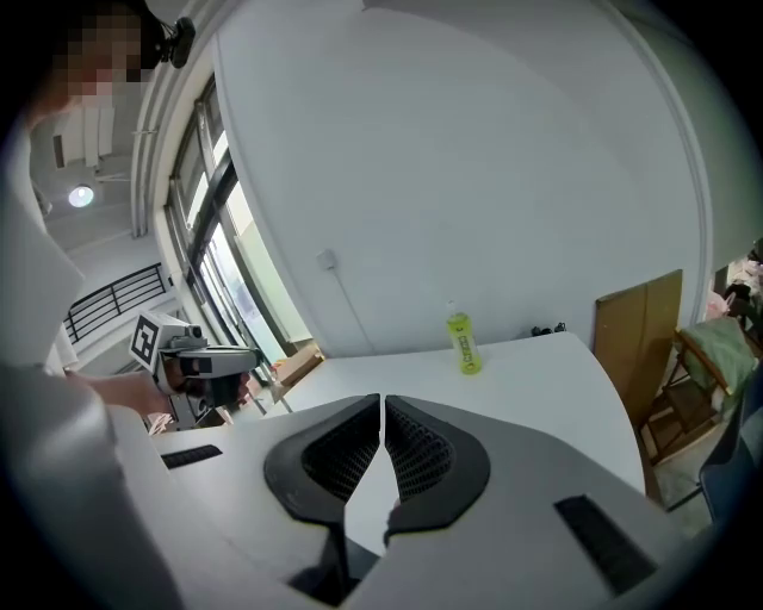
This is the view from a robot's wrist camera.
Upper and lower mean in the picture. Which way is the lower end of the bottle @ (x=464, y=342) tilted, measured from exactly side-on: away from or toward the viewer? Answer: Away from the viewer
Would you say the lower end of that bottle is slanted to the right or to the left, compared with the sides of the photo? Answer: To the right
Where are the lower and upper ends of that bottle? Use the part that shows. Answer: (x=472, y=374) and (x=454, y=312)
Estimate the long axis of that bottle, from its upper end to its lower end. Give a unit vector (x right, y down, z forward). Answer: x=0.40, y=0.90, z=0.19
